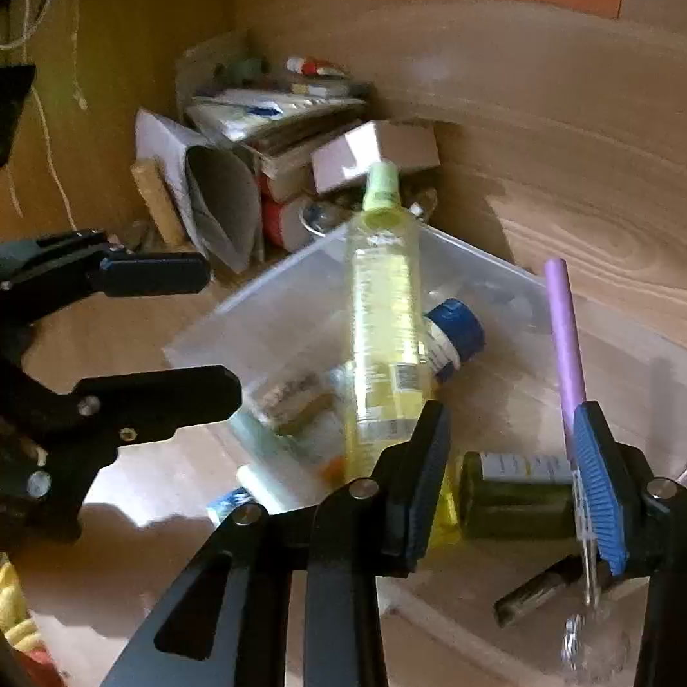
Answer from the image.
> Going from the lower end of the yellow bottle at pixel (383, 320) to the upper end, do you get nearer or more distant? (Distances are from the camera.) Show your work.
Ends: upper (391, 162); lower (390, 479)
Axis, lower to upper (right, down, forward): x=0.04, y=-0.92, z=0.39
Result: more distant
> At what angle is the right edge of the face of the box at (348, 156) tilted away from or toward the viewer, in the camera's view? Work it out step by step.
Normal (right, down, forward): x=-0.71, y=0.40, z=-0.58
Result: toward by 47 degrees
